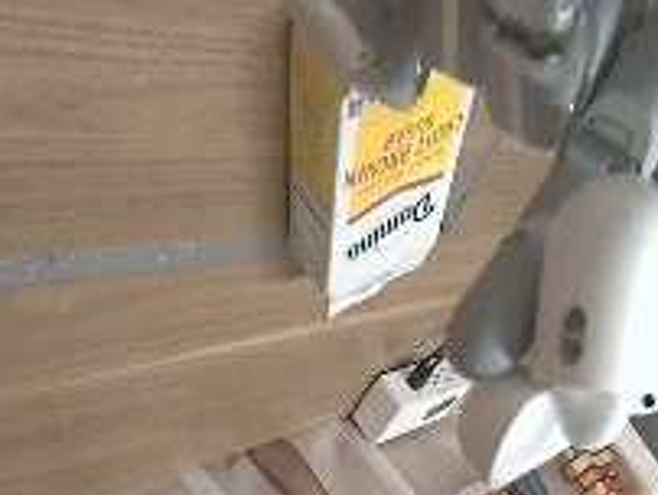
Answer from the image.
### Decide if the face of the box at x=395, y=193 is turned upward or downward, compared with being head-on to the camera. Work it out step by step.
Normal (right, down, forward): (0.52, 0.72, -0.47)
Result: downward

